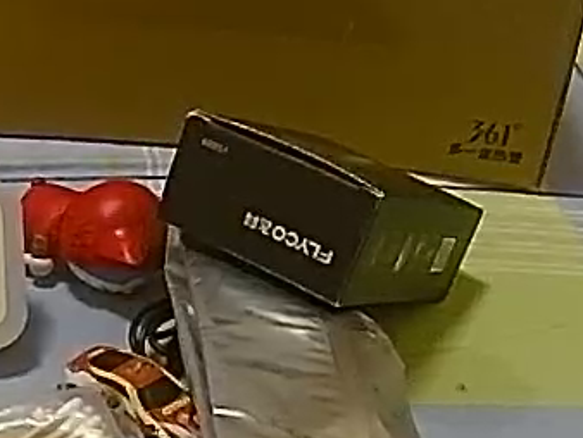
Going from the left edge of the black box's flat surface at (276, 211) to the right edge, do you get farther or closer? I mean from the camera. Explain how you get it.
Normal (right, down, forward): [-0.40, 0.00, -0.92]
Result: Closer
